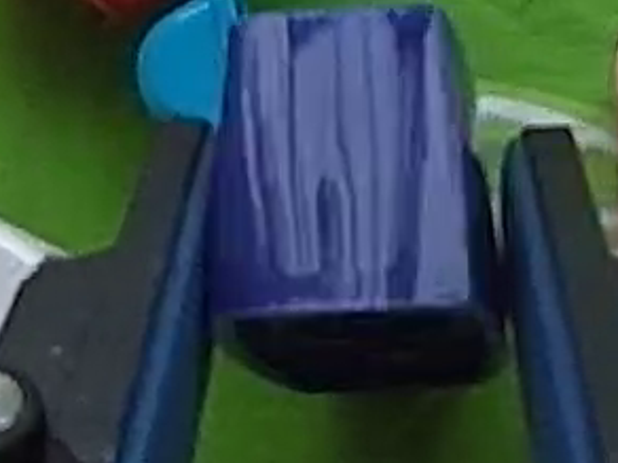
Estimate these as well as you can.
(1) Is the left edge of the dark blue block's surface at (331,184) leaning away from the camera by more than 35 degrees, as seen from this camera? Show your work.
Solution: Normal (right, down, forward): (-0.25, -0.25, -0.94)
Result: no
